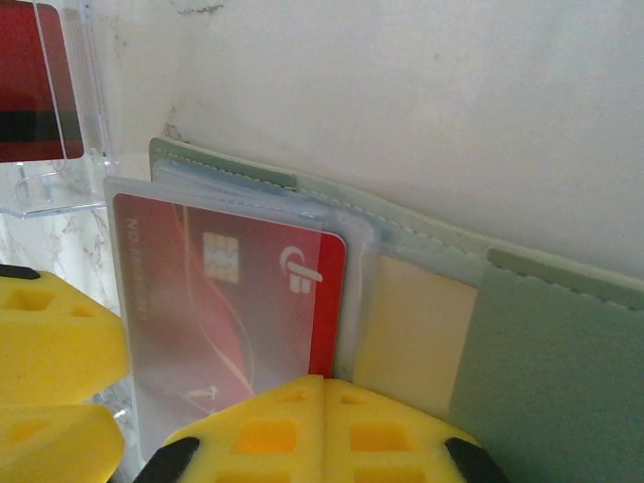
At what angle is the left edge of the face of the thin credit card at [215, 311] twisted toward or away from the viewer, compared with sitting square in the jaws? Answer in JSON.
{"direction": "away", "degrees": 19}
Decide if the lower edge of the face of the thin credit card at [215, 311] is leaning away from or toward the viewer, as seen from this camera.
away
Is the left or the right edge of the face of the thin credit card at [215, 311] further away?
the left edge
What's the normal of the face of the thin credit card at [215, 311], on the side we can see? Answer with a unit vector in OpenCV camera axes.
x=-0.33, y=0.33, z=-0.89
